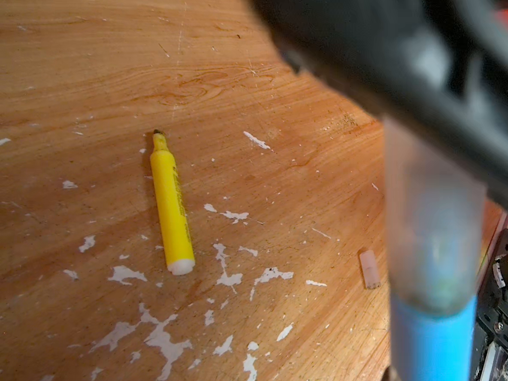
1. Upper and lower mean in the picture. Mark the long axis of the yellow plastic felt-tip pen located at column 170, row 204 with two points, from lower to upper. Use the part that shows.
column 184, row 274 and column 155, row 129
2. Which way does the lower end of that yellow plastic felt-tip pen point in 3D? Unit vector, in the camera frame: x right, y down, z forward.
(0.22, 0.82, -0.53)
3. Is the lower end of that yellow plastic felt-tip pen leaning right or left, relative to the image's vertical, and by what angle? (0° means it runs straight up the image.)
11 degrees right
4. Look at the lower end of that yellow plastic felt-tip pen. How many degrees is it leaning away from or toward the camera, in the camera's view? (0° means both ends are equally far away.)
33 degrees toward the camera
